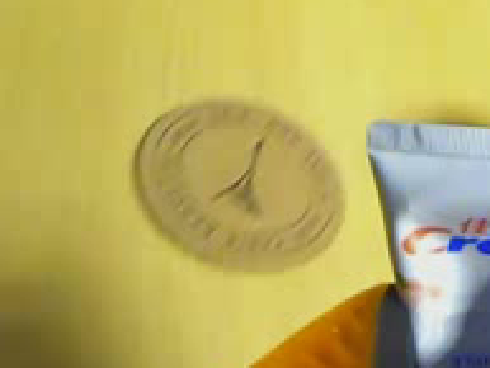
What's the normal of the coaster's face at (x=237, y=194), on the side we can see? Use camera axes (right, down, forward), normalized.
[0.28, -0.47, -0.84]

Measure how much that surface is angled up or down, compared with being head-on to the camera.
Up by 28°

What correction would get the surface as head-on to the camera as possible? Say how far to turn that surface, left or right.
Turn it left by 18°

